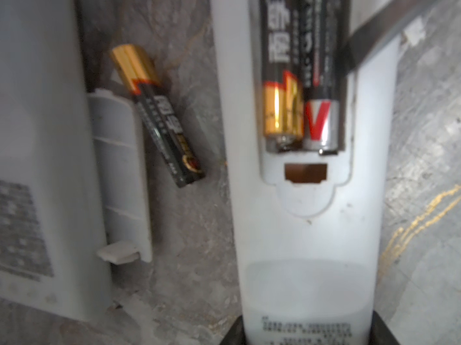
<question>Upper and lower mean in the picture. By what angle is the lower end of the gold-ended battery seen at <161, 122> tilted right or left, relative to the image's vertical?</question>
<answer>26° right</answer>
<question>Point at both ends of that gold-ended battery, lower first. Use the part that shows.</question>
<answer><190, 183> and <123, 44></answer>
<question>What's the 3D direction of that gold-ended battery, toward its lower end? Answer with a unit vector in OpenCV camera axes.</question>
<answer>x=0.39, y=0.92, z=0.03</answer>
